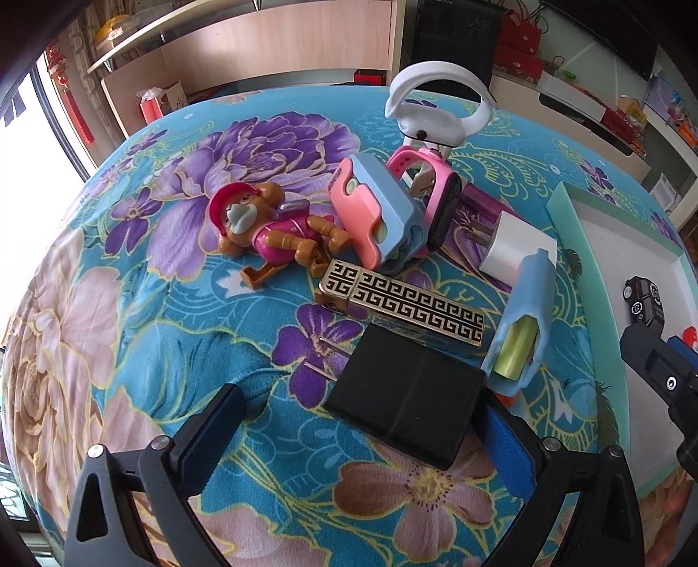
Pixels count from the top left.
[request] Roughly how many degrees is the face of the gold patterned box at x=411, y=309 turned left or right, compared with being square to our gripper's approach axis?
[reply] 5 deg right
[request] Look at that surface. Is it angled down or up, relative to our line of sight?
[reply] up
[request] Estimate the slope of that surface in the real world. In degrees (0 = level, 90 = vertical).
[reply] 4 deg
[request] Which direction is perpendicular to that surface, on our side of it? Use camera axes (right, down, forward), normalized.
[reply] (0.06, -0.53, -0.85)
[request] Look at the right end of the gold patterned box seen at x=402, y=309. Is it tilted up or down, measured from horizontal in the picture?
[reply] down
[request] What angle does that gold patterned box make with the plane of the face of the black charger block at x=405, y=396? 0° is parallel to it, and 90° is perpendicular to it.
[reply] 5 deg
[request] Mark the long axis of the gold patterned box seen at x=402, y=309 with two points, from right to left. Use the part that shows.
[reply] x=484, y=339 and x=320, y=280
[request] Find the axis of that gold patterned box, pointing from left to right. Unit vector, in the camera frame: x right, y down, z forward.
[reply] (0.94, 0.32, -0.13)
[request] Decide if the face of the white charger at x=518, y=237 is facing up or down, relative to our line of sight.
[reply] up
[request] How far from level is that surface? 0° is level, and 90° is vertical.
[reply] 3 deg
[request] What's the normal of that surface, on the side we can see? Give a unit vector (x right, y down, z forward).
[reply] (-0.06, -0.51, -0.86)
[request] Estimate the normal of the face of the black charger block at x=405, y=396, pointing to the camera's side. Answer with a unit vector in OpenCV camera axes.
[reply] (-0.03, -0.52, -0.85)
